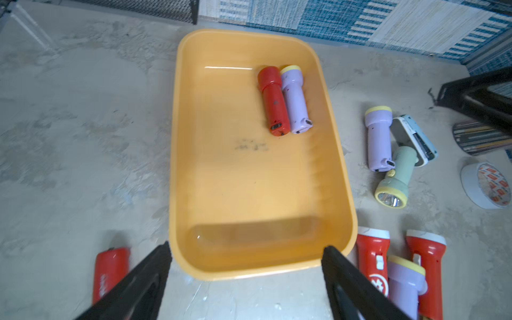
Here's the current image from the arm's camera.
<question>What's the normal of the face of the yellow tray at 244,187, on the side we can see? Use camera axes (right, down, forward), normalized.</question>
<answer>[0.21, -0.31, -0.93]</answer>
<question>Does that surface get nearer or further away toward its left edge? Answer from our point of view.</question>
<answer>Nearer.</answer>
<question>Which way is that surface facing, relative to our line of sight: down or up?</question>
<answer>Up.</answer>
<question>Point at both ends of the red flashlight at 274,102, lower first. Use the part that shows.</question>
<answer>281,135 and 266,67</answer>
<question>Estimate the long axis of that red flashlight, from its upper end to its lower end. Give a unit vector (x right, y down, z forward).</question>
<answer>[0.18, 0.96, -0.22]</answer>
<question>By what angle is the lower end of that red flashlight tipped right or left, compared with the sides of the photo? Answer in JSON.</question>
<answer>{"direction": "right", "degrees": 12}</answer>
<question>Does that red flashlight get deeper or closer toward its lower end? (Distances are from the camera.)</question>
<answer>Closer.</answer>
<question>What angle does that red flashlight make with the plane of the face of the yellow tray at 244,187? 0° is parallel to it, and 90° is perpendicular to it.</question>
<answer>3°.</answer>
